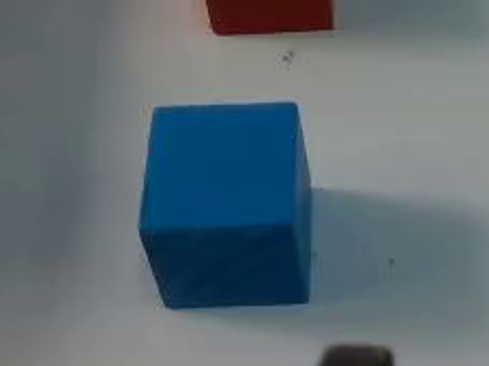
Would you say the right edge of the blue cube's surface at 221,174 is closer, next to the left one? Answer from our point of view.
Yes
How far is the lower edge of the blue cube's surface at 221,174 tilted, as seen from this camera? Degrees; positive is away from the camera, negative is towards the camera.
-38
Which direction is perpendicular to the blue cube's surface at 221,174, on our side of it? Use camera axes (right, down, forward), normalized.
(-0.13, -0.60, -0.79)
